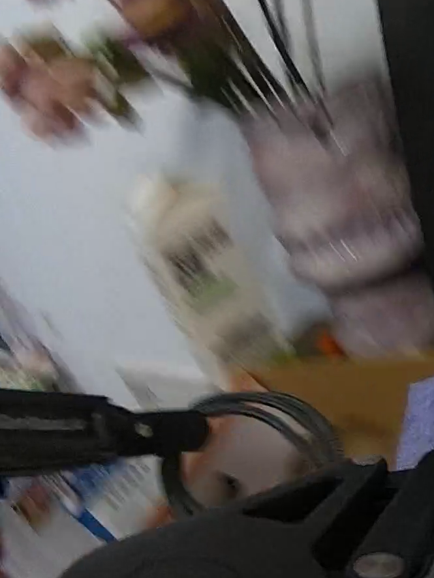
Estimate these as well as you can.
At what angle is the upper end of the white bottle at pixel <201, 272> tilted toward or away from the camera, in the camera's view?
Toward by 15°

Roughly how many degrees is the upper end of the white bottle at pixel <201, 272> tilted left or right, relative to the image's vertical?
Left by 25°

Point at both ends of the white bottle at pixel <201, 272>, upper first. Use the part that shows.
<157, 169> and <253, 371>

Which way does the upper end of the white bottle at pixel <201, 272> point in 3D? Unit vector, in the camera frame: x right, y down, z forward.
[-0.45, -0.84, -0.29]

